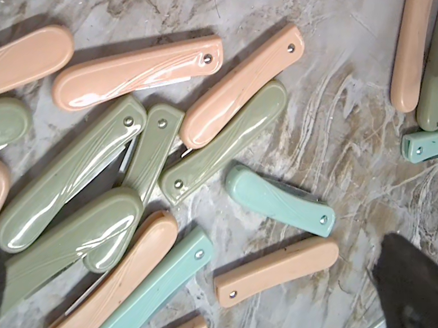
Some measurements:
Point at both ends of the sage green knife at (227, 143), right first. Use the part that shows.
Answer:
(286, 90) and (166, 198)
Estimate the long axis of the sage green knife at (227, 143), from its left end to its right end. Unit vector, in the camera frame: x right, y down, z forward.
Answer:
[0.77, -0.63, 0.04]
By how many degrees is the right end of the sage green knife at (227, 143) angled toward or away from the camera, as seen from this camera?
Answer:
5° away
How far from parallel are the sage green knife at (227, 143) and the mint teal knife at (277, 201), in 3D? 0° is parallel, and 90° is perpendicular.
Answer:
65°
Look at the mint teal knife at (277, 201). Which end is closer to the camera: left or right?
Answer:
left
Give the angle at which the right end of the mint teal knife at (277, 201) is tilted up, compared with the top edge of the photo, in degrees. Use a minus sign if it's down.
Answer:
-24
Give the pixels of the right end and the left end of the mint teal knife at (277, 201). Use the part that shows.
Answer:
(333, 226) and (226, 178)
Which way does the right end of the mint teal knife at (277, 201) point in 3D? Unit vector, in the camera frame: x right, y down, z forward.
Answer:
[0.77, 0.31, 0.56]
